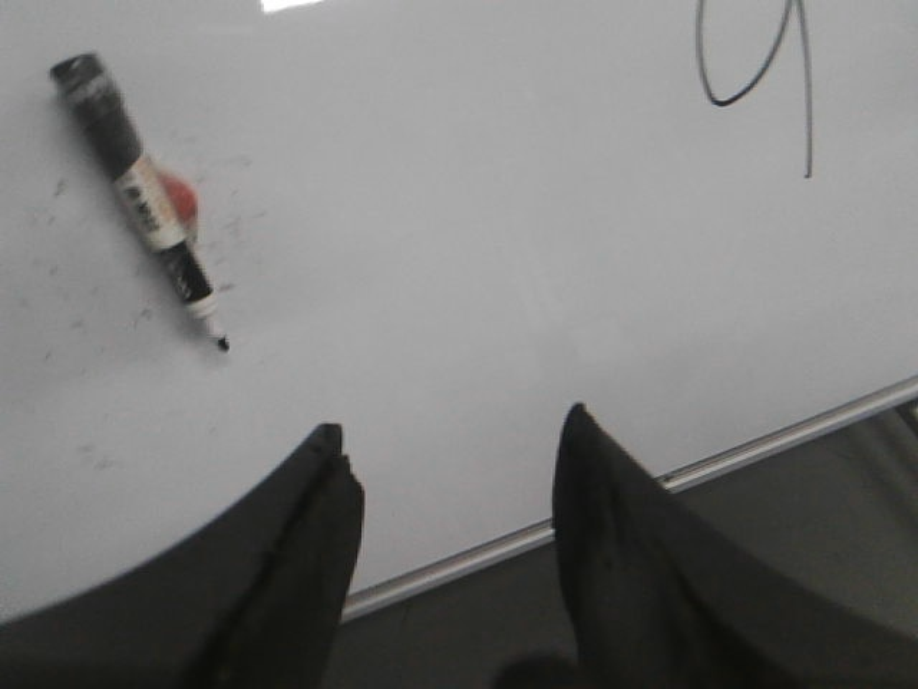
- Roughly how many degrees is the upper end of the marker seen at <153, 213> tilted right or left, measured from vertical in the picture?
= Left by 28 deg.
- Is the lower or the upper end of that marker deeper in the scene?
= The lower end.
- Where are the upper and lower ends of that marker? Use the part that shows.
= <70, 58> and <226, 350>
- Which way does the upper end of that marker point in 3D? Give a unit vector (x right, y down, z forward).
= x=-0.28, y=-0.82, z=-0.50
